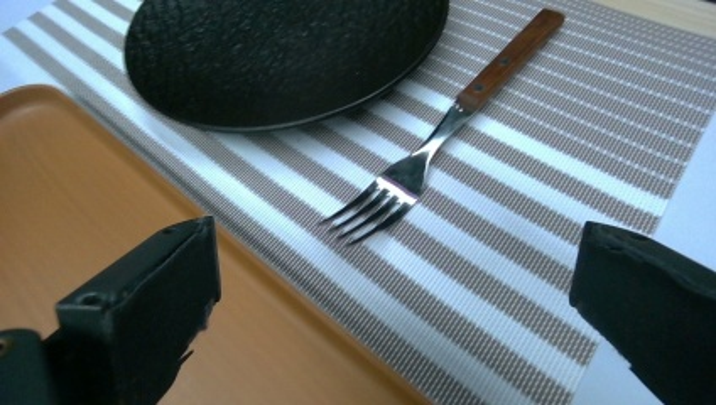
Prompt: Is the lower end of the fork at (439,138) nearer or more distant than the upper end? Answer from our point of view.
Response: nearer

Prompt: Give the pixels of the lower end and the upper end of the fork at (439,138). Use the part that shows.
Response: (345,244) and (554,8)

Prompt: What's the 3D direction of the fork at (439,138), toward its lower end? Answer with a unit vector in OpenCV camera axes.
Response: x=-0.66, y=0.73, z=-0.20

